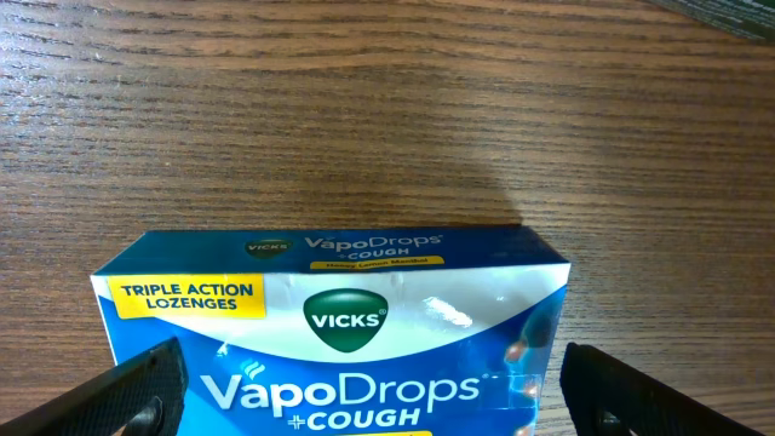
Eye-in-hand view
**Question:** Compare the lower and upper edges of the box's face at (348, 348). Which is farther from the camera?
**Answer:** the lower edge

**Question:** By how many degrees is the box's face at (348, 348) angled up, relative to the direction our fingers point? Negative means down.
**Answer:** 7

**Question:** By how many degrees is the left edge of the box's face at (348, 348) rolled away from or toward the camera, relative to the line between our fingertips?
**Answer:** toward the camera by 6°

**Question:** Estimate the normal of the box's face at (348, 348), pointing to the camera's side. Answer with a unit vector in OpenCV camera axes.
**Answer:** x=0.11, y=0.30, z=-0.95

